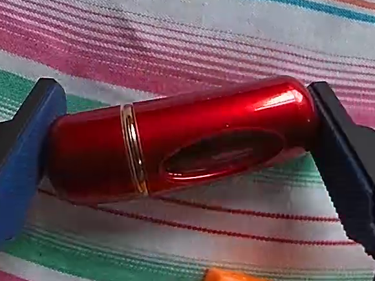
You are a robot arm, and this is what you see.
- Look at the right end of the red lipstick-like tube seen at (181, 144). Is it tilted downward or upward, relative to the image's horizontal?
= up
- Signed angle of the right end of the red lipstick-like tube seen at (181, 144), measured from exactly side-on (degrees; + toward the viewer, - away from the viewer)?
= -2
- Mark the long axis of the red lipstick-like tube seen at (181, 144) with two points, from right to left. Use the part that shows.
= (314, 106) and (46, 169)
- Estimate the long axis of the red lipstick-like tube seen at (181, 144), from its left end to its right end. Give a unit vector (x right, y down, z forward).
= (0.97, -0.24, 0.05)
